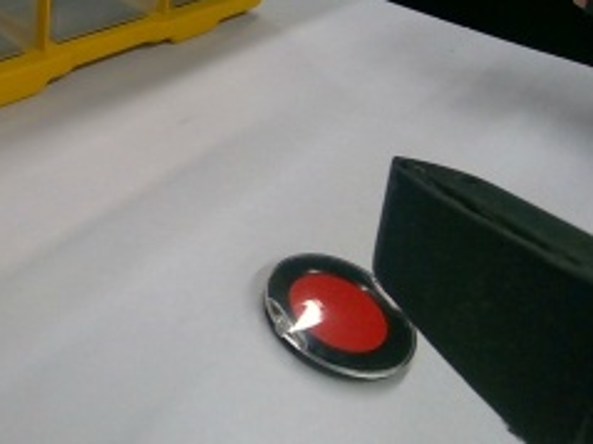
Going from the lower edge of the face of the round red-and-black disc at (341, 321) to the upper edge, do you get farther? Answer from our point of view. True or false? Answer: true
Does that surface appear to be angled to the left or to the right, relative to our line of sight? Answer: to the right
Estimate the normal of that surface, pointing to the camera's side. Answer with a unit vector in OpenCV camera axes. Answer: [0.32, -0.71, -0.63]
